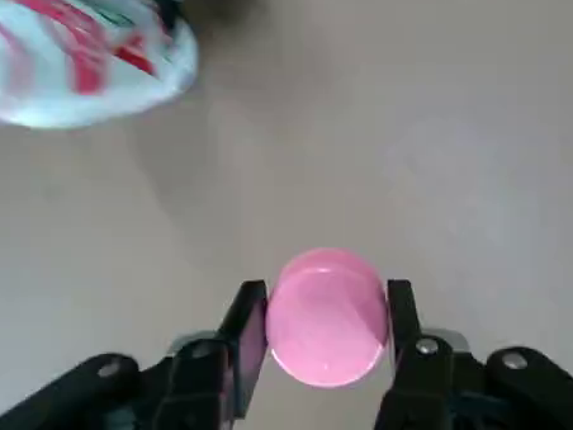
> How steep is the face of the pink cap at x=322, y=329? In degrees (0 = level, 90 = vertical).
11°.
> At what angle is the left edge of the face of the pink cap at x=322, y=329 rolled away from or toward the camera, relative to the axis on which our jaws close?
Toward the camera by 3°.
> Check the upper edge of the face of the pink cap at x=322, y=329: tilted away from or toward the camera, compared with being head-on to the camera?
Toward the camera.
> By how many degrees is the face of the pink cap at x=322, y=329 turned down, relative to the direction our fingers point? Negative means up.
-7
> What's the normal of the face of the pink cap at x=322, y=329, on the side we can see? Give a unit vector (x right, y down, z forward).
x=-0.09, y=0.17, z=-0.98
